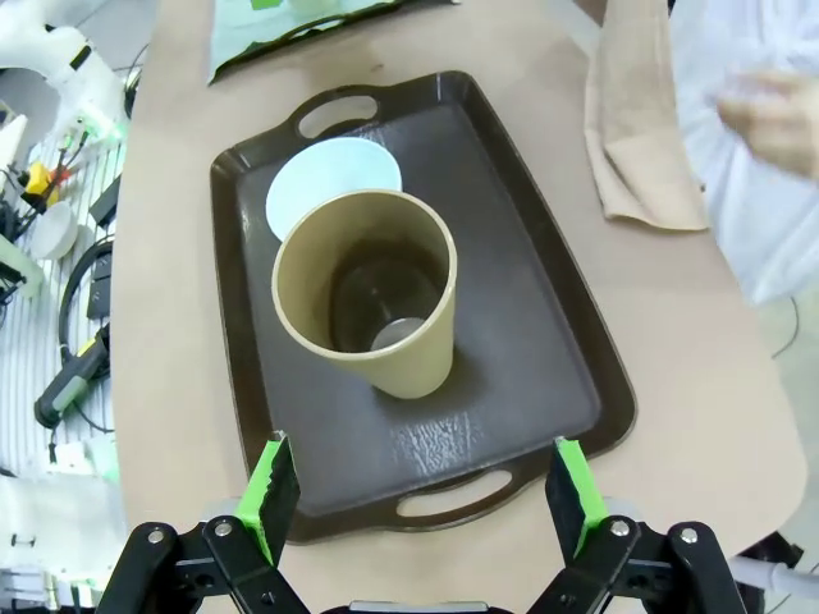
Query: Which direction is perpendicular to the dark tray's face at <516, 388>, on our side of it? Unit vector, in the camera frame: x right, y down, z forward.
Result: [-0.16, -0.37, -0.92]
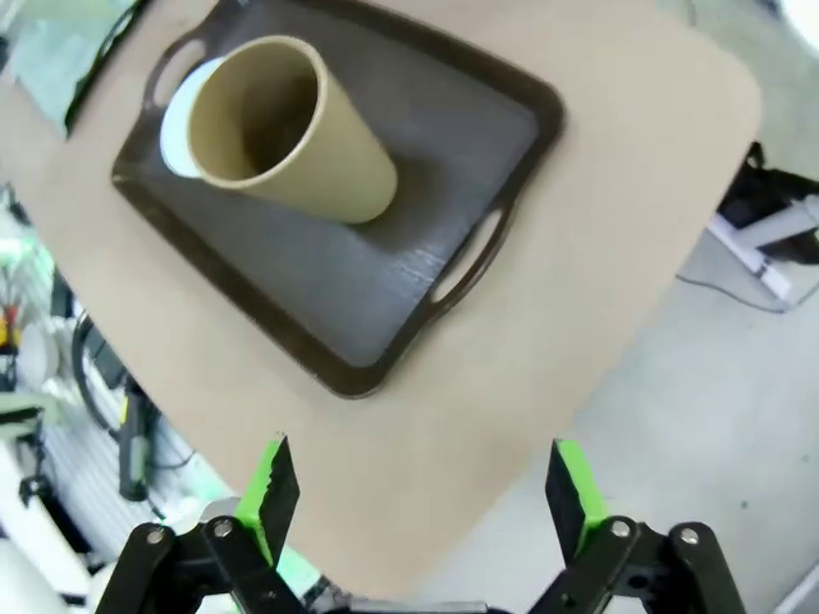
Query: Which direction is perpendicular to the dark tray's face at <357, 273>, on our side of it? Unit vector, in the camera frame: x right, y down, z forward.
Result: [-0.27, -0.02, -0.96]
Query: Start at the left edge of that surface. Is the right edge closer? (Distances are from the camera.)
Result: yes
